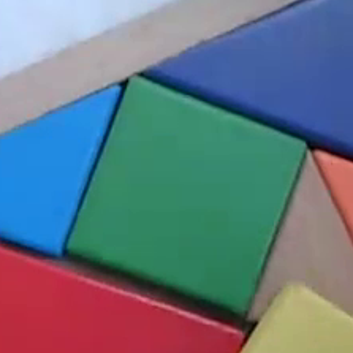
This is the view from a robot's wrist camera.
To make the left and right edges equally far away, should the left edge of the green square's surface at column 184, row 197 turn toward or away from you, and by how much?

turn it away from me by 5 degrees

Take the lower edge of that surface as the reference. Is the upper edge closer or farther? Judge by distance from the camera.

farther

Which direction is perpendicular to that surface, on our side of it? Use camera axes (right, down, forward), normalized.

x=0.07, y=-0.19, z=-0.98

